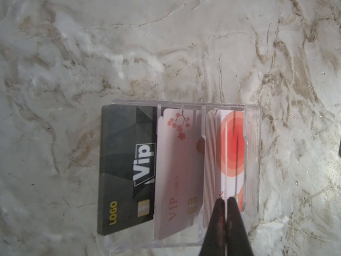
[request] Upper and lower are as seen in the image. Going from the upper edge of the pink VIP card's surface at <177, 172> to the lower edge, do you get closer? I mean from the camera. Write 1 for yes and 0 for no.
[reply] 0
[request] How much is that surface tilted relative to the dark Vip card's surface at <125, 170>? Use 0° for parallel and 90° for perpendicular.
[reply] 2 degrees.
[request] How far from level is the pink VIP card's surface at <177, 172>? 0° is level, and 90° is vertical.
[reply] 41 degrees.
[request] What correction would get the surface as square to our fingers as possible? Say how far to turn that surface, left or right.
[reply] Turn it left by 39 degrees.
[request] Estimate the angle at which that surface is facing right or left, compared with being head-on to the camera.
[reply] Right by 23 degrees.
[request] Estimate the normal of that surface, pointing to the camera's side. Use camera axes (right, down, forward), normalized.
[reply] (0.33, 0.09, -0.94)
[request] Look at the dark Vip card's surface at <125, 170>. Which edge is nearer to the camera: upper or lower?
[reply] Upper.
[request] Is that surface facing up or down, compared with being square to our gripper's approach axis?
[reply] Up.
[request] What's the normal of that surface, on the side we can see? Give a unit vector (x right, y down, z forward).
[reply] (0.29, 0.08, -0.95)
